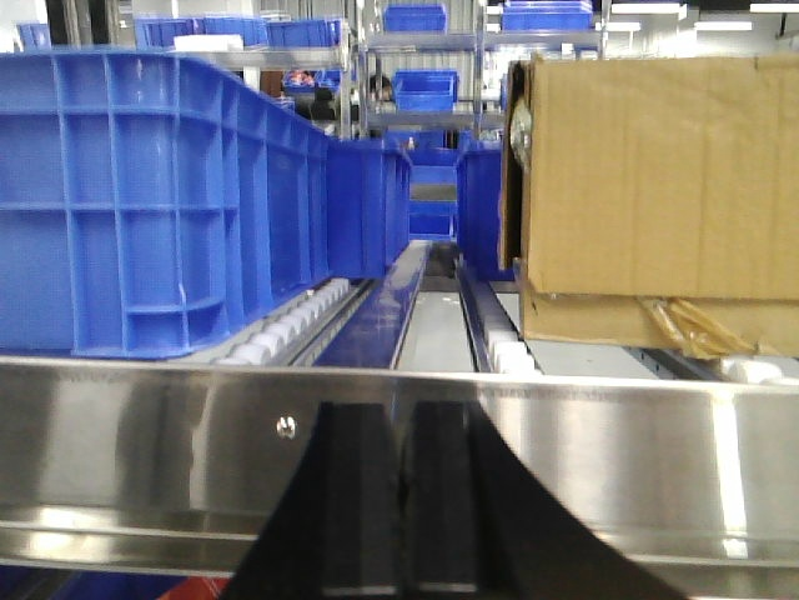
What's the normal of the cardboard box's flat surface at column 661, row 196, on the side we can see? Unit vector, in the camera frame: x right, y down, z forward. [-0.19, 0.13, -0.97]
